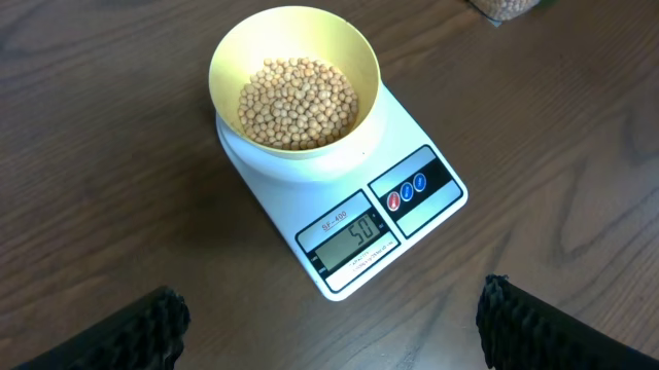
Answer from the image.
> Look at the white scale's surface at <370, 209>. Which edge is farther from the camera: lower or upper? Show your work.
Normal (right, down, forward): (0.14, -0.23, -0.96)
Result: The upper edge.
